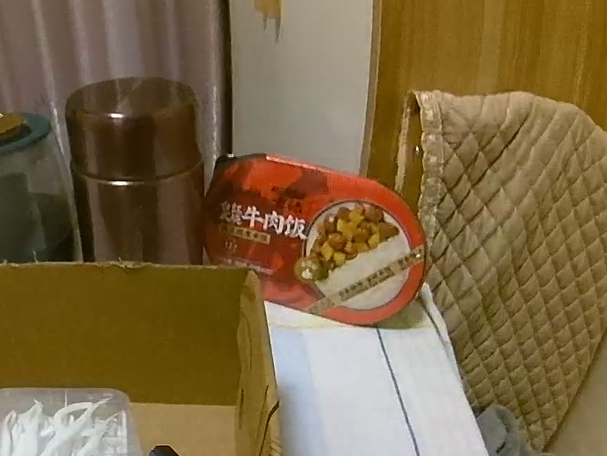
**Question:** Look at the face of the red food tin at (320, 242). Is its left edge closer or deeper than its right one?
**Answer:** Deeper

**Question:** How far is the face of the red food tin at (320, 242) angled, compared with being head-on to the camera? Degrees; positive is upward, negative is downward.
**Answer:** -15

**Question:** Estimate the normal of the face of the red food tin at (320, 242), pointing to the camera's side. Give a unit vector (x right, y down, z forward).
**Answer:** [-0.17, 0.23, -0.96]

